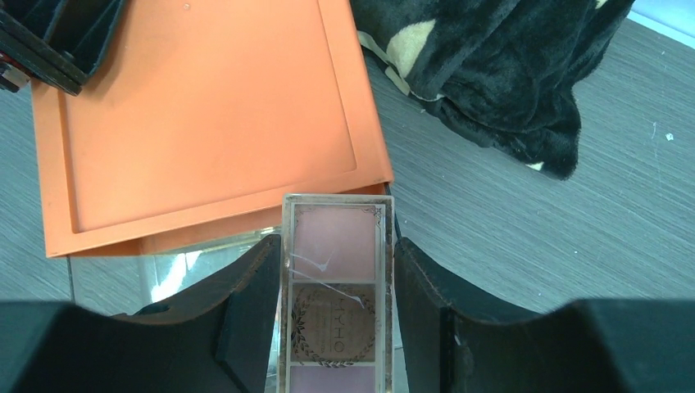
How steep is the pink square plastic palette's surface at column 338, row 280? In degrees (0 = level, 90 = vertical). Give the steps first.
Normal (right, down, forward): [0.12, 0.01, -0.99]
Up: [-0.03, -0.15, -0.99]
Result: 12°
